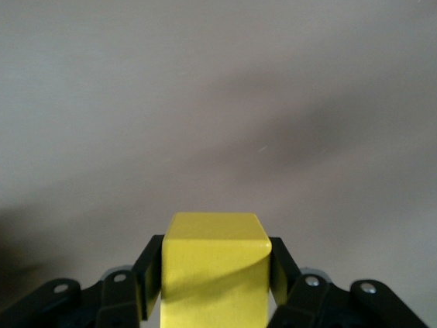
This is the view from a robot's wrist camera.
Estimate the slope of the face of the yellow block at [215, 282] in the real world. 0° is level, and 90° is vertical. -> 15 deg.
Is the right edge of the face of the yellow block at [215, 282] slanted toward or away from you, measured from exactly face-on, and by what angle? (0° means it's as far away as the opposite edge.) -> Toward me by 2 deg.
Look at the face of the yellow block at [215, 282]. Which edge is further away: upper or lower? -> The lower edge.
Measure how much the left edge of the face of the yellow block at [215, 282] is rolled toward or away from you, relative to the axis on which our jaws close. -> Toward me by 2 deg.
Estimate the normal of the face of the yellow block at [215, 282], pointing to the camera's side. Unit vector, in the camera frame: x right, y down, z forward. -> x=-0.03, y=0.09, z=-1.00
